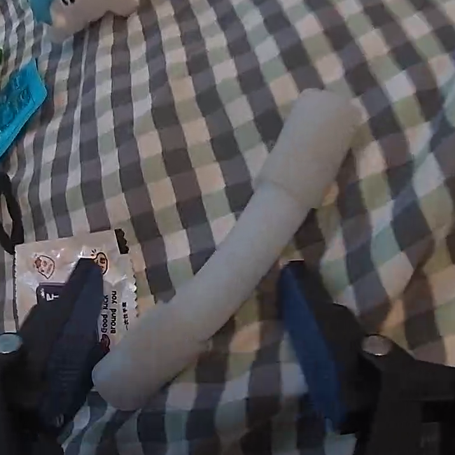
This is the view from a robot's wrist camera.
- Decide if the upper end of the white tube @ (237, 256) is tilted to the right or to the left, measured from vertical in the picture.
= Right
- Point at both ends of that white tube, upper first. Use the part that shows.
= (347, 94) and (114, 408)
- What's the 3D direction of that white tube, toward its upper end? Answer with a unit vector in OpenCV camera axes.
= (0.59, -0.81, 0.02)
